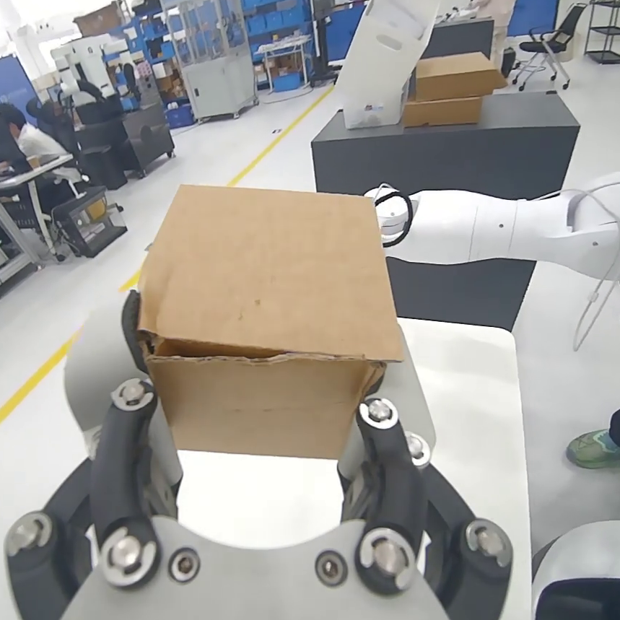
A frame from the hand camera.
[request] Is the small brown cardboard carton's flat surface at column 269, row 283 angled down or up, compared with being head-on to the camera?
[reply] Up
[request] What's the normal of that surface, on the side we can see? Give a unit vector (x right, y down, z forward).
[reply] x=0.13, y=-0.62, z=-0.78
